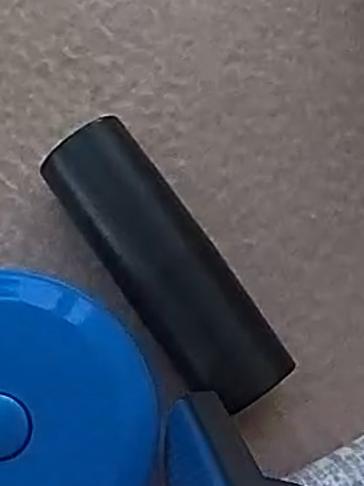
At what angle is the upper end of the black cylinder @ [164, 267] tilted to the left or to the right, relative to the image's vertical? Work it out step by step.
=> Ends: upper [68, 134]; lower [256, 402]
Result: 35° left
